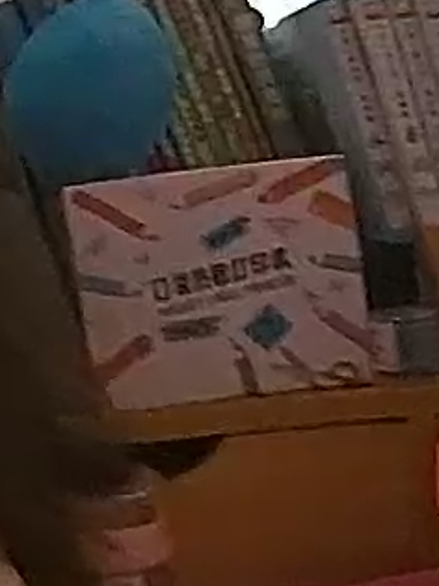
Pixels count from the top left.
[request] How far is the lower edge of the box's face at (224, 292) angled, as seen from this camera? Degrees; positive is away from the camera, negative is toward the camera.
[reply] -1
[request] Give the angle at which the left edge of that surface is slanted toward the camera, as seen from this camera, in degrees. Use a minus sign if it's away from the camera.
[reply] 7
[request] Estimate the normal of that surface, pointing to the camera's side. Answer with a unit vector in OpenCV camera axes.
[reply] [0.12, -0.01, -0.99]
